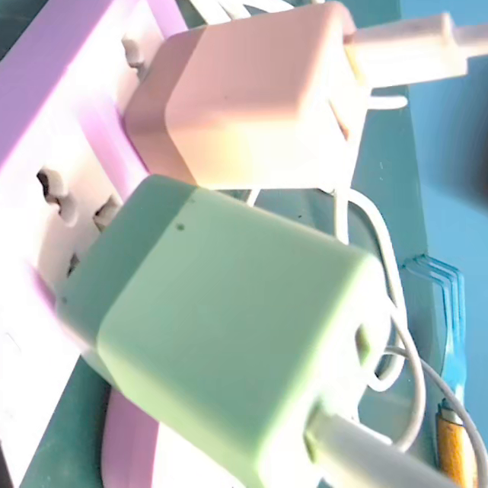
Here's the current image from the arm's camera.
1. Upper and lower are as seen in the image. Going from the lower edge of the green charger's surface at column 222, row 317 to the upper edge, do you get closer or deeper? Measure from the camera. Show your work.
Normal (right, down, forward): x=-0.13, y=-0.56, z=-0.82
Result: Deeper
